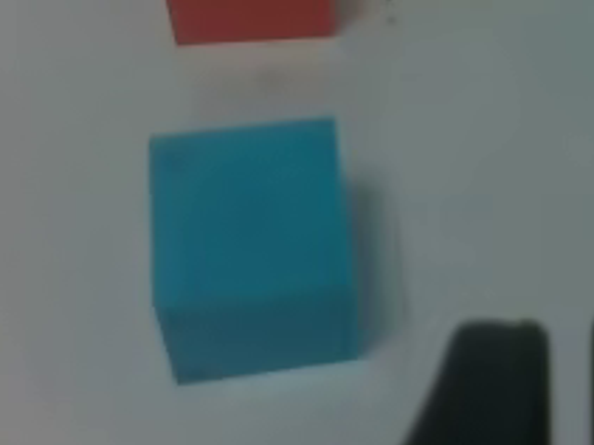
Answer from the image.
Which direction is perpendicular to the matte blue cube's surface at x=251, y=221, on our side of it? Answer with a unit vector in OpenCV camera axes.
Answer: [-0.07, -0.47, -0.88]
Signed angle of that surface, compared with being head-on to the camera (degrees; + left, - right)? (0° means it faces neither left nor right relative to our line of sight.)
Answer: 6
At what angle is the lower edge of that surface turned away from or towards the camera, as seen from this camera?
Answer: 28 degrees towards
